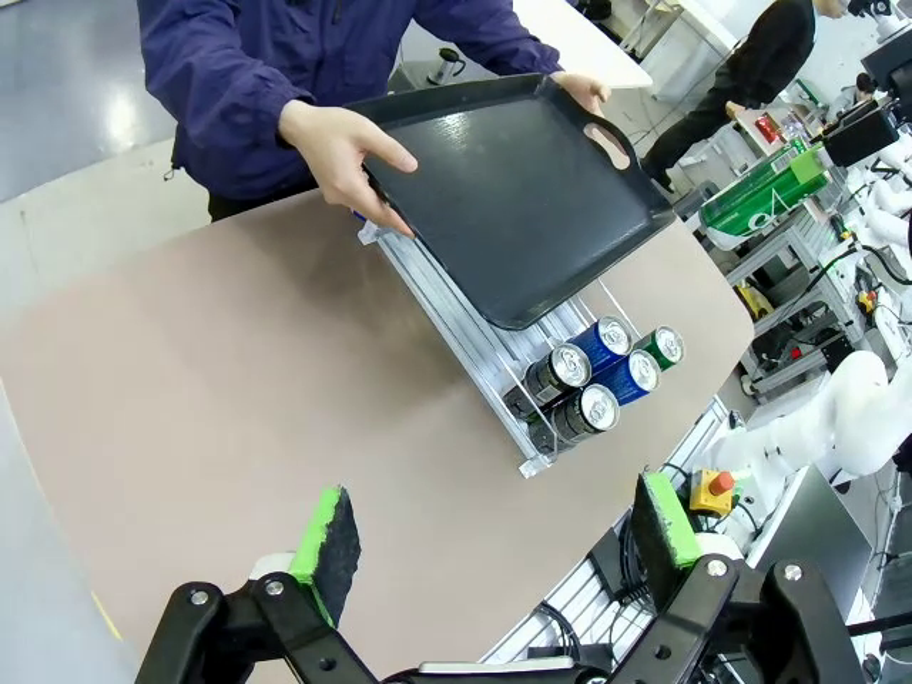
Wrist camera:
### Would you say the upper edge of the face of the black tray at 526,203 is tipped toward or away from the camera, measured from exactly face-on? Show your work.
Normal (right, down, forward): [0.38, -0.43, -0.82]
Result: away

